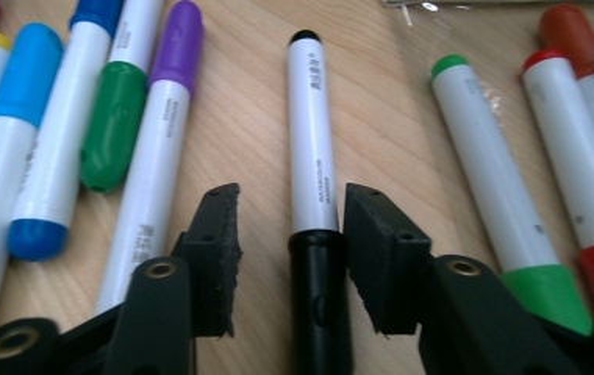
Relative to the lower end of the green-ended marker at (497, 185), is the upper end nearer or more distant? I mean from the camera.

more distant

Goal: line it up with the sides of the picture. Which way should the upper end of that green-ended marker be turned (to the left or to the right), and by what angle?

turn it to the right by 23 degrees

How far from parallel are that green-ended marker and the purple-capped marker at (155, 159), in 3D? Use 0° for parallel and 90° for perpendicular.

7 degrees

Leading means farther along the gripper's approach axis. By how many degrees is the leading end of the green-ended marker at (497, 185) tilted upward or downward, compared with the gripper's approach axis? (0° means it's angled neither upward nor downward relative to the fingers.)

upward by 45 degrees

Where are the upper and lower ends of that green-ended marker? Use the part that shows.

(444, 57) and (560, 335)

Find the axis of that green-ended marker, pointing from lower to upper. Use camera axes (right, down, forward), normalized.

[-0.09, -0.89, 0.45]

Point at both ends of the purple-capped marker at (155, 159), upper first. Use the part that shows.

(193, 2) and (118, 315)

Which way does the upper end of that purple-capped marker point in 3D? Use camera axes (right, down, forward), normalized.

[0.02, -0.90, 0.44]

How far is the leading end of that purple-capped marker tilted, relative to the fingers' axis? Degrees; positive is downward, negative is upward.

-46

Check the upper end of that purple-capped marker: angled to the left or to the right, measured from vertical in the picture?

to the right

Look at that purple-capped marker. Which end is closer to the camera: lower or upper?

the lower end

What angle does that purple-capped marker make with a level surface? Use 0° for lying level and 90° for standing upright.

1 degree

